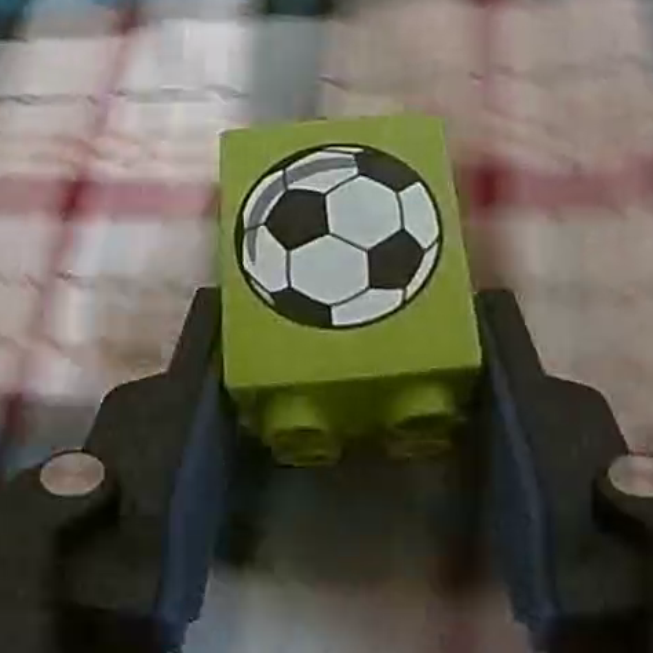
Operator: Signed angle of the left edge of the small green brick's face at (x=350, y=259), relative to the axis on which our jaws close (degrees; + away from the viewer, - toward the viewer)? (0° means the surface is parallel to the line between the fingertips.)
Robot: 4
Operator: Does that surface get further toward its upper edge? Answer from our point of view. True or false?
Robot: true
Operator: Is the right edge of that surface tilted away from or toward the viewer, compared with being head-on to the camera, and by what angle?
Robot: toward by 4°
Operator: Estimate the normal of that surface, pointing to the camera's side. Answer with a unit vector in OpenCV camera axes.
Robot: [-0.09, -0.43, -0.90]
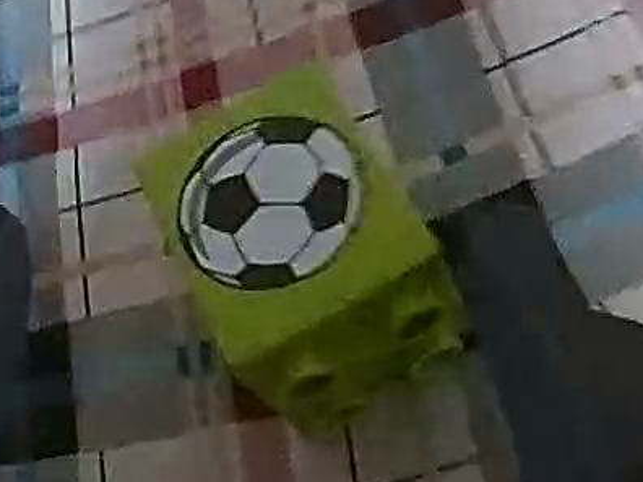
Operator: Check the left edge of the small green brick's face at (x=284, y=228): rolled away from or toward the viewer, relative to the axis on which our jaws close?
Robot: away
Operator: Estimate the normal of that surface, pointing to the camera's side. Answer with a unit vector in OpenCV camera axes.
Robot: [-0.26, -0.41, -0.87]
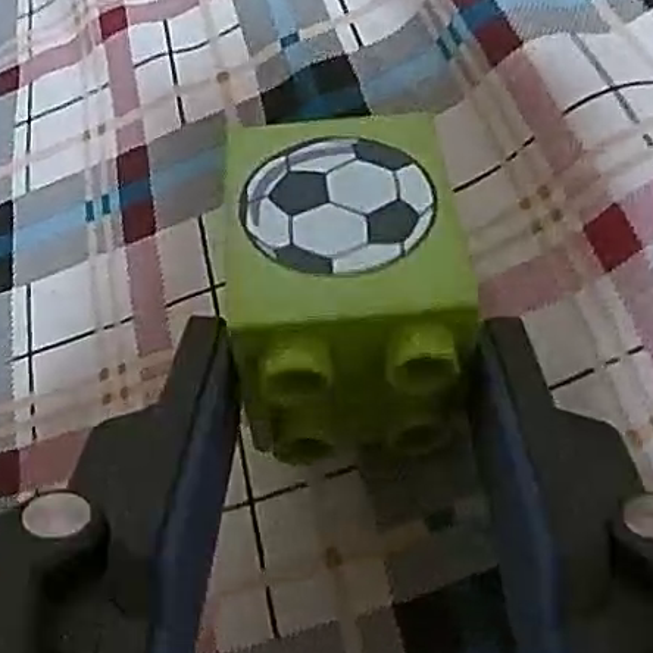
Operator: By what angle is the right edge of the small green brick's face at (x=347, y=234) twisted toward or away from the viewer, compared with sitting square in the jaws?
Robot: toward by 4°
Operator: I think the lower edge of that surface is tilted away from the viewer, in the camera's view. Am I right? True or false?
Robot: false
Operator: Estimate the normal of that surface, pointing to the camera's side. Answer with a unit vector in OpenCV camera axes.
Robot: [-0.09, -0.56, -0.83]
